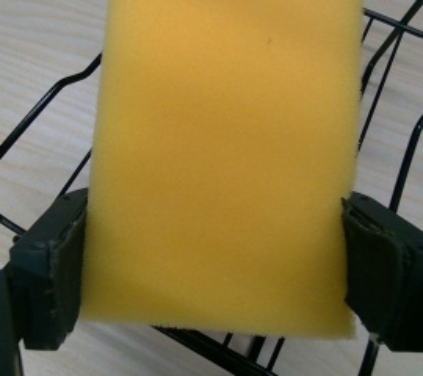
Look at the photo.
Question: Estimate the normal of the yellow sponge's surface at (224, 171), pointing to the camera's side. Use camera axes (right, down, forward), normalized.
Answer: (0.10, -0.04, -0.99)

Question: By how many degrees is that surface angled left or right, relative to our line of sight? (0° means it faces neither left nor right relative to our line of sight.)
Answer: 8 degrees right

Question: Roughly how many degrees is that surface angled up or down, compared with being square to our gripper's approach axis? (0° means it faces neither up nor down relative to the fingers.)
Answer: 20 degrees up

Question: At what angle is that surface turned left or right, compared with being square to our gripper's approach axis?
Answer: 0 degrees

